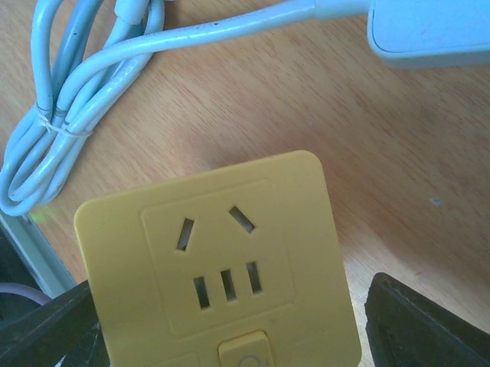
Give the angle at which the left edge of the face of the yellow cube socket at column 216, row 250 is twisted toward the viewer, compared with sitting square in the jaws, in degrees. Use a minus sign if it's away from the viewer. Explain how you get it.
Normal (right, down, forward): [0.12, -0.03, -0.99]
Line between the fingertips: [1.00, 0.00, 0.00]
Result: 7
